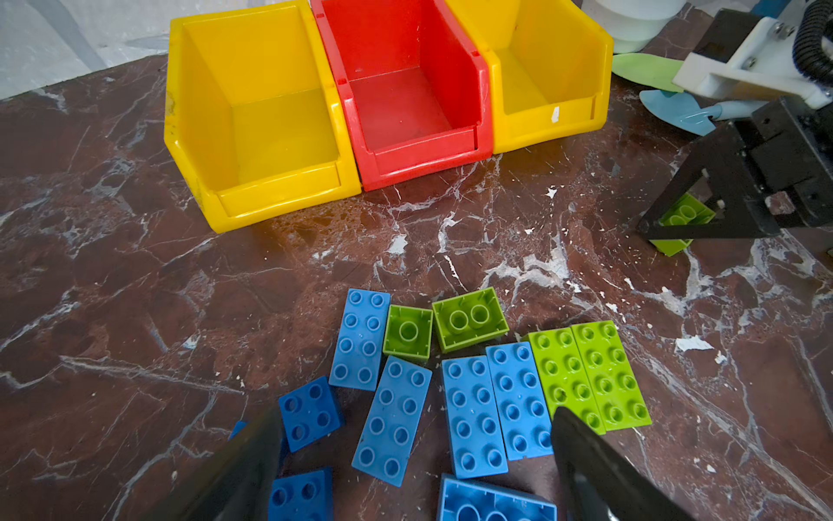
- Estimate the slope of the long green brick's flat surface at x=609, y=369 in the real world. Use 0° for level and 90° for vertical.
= 2°
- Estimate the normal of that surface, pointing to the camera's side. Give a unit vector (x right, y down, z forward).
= [0.00, -0.44, -0.90]
